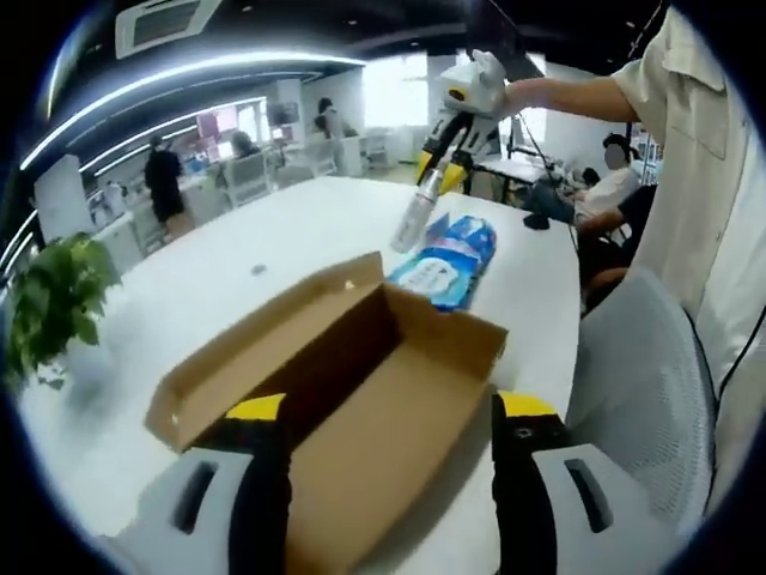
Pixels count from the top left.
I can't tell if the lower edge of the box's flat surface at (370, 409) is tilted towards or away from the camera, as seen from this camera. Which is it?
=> towards the camera
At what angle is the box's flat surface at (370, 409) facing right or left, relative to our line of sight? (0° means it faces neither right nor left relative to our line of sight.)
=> 4° left
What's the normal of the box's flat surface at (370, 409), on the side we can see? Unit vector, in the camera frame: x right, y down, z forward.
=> [-0.01, -0.78, -0.63]
